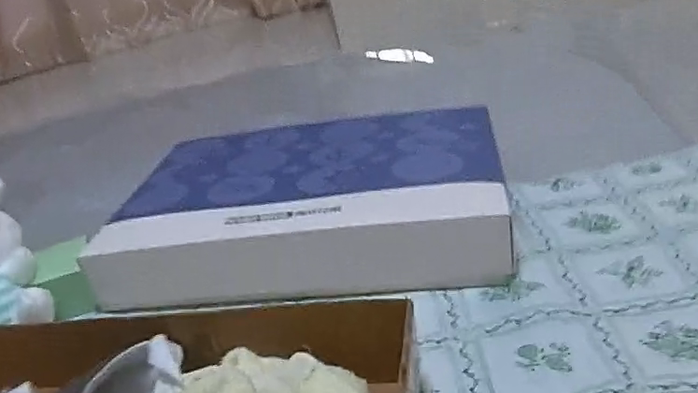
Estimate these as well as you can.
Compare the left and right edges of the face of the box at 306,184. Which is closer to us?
Right.
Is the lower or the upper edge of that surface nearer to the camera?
Lower.
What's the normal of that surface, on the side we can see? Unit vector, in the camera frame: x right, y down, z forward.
[-0.17, -0.90, -0.40]
